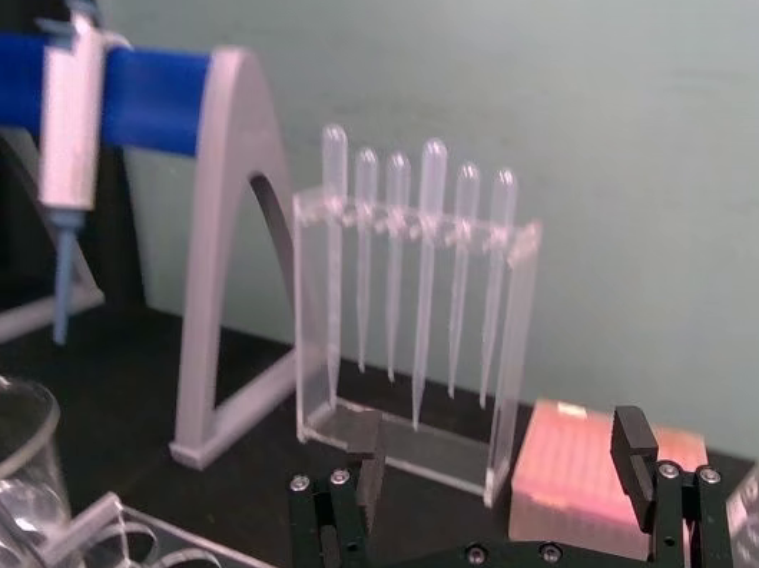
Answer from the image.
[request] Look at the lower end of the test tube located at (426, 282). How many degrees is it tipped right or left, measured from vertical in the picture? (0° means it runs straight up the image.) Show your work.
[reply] Ends: lower (416, 428); upper (435, 139)
Result: left by 4°
